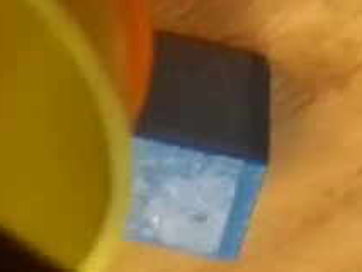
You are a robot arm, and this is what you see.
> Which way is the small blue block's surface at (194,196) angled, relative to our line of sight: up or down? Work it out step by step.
Normal (right, down, forward): (-0.09, 0.67, -0.74)
Result: down
